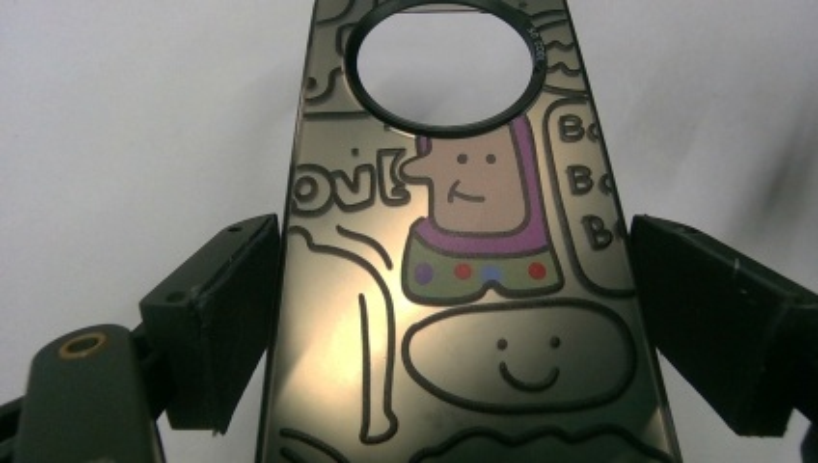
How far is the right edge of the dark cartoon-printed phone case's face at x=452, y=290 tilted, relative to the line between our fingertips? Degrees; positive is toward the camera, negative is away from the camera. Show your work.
Normal (right, down, forward): x=-0.01, y=-0.40, z=-0.92
Line between the fingertips: x=1.00, y=0.01, z=0.00
Result: 0

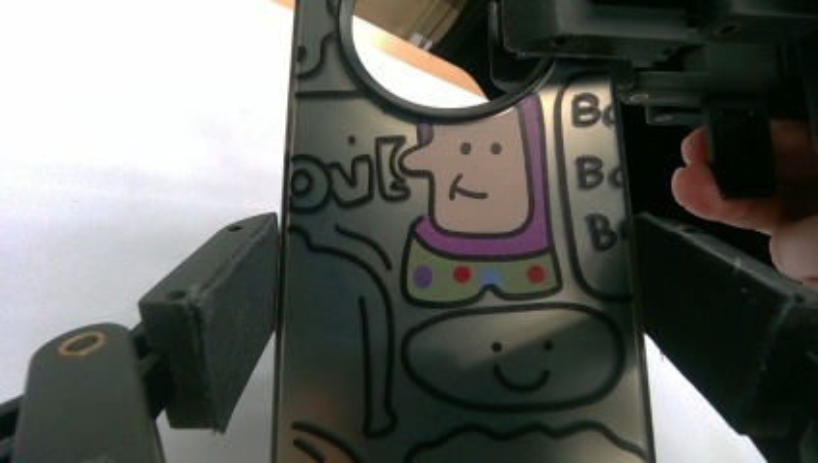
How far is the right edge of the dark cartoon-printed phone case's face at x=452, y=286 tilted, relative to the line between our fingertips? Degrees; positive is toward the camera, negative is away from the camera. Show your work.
Normal (right, down, forward): x=-0.03, y=-0.20, z=-0.98
Line between the fingertips: x=1.00, y=0.01, z=0.00
Result: 2

